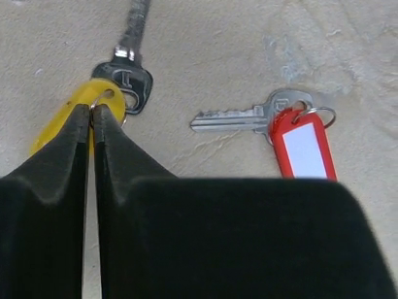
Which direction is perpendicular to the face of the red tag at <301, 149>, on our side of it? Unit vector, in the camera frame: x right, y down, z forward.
(0.31, 0.39, -0.87)
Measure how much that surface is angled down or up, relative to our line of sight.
26° down
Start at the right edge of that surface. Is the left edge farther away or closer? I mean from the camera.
closer
